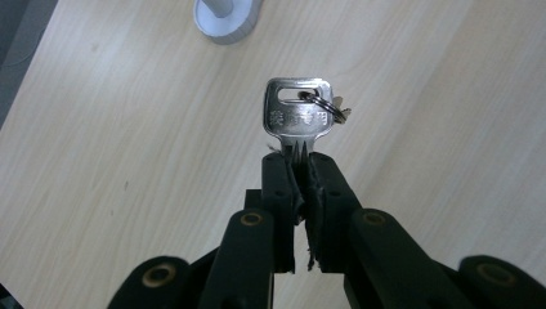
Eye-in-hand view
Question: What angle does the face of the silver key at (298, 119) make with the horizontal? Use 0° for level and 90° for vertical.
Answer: 16 degrees

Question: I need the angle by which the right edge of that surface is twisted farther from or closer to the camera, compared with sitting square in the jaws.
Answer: 4 degrees closer to the camera

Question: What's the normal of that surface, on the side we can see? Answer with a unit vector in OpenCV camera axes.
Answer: [-0.07, 0.11, -0.99]

